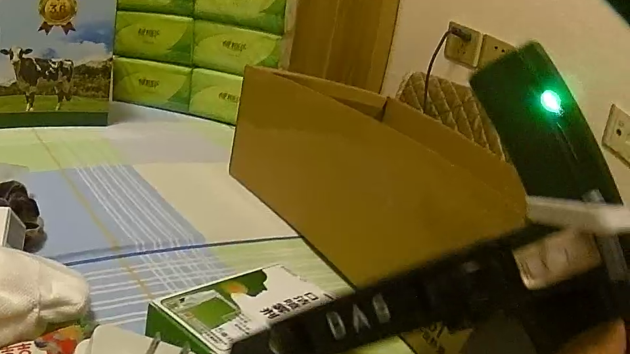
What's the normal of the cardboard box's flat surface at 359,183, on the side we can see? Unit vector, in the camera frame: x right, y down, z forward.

(-0.77, 0.01, -0.63)

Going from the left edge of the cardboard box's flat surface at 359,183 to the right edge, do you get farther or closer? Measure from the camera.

Closer

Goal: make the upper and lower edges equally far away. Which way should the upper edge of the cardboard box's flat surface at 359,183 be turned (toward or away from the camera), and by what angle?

0°

